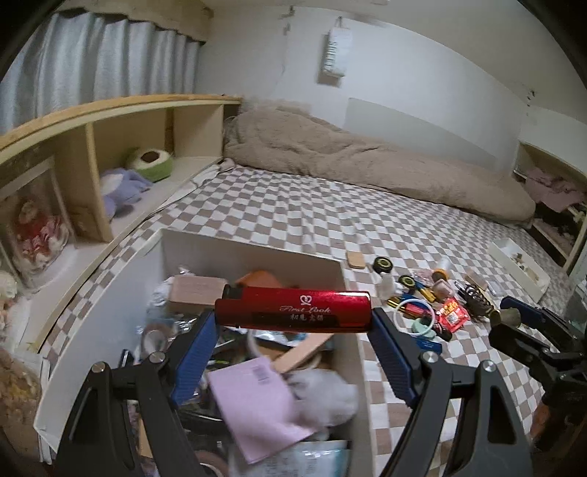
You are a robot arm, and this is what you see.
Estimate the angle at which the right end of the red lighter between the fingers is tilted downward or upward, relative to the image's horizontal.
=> 4 deg downward
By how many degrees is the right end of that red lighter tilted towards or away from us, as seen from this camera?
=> 0 deg
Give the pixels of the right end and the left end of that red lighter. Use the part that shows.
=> column 372, row 314 and column 214, row 304
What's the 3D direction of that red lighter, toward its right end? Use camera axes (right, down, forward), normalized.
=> (1.00, 0.06, -0.02)
